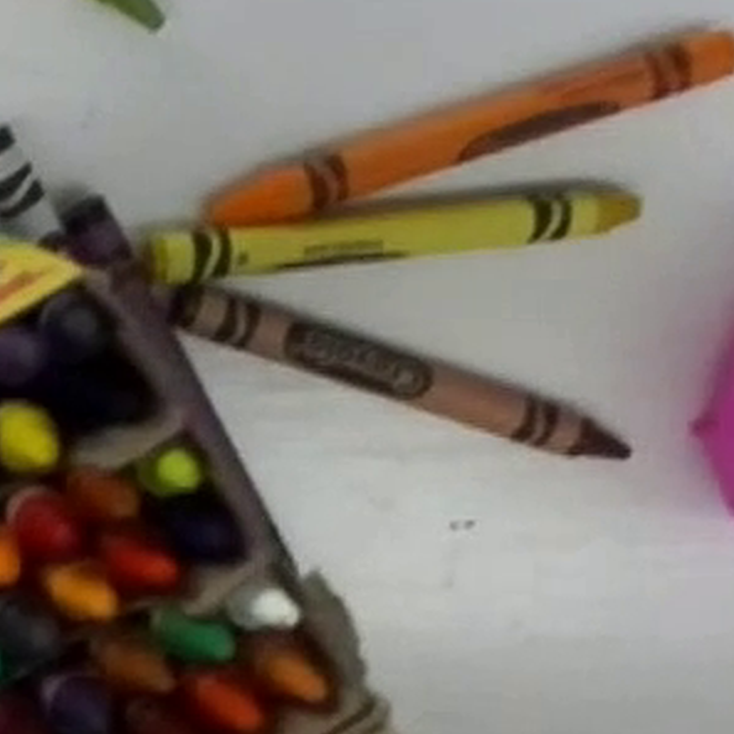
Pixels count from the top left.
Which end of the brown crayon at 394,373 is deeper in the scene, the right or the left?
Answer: The right end.
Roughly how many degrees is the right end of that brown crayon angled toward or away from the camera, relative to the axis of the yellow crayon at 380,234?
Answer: Away from the camera by 4 degrees.
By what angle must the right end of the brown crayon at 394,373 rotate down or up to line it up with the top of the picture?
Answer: Turn it up by 18 degrees.
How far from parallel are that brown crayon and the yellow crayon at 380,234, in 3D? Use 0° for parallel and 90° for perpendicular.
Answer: 24 degrees.
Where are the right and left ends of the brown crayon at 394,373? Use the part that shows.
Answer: 630,452 and 174,300
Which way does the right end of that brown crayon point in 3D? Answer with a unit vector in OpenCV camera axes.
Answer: x=0.84, y=0.32, z=0.44
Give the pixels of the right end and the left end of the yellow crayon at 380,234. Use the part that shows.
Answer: 638,205 and 145,261
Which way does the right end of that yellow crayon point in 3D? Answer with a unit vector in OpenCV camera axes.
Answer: x=0.92, y=-0.08, z=0.37
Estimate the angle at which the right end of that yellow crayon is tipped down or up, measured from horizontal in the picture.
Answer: Up by 6 degrees.
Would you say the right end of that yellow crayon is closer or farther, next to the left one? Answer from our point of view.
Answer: Farther.
